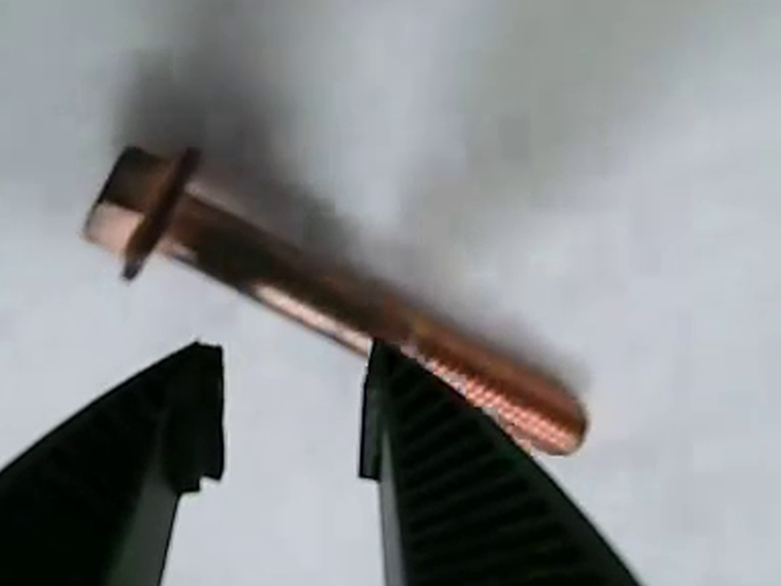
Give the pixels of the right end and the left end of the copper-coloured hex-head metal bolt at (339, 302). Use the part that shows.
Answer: (588, 426) and (104, 185)
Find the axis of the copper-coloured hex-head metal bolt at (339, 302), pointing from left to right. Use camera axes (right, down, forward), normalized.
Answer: (0.88, 0.44, 0.15)
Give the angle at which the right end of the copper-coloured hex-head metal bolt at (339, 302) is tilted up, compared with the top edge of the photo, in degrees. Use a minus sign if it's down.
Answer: -26
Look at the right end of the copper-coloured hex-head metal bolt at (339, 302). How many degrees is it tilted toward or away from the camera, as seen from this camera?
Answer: 7 deg away
